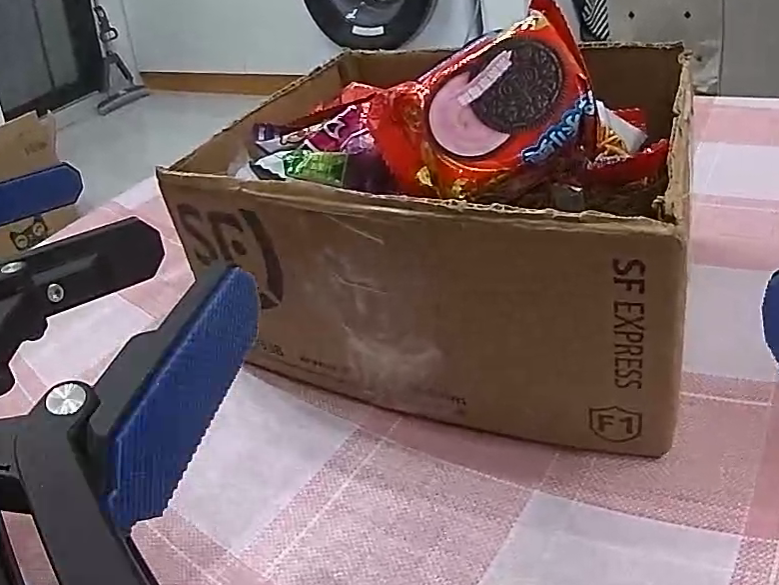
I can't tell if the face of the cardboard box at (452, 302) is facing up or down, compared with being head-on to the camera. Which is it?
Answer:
down
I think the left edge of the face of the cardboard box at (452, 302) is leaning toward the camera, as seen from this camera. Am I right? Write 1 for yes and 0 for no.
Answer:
0
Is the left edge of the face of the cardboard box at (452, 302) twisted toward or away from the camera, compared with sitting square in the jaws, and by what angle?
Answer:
away by 19 degrees
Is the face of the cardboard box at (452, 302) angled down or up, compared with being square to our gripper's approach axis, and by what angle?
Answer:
down by 8 degrees
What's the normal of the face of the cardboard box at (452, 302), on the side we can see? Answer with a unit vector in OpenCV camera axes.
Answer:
[-0.47, 0.61, -0.64]
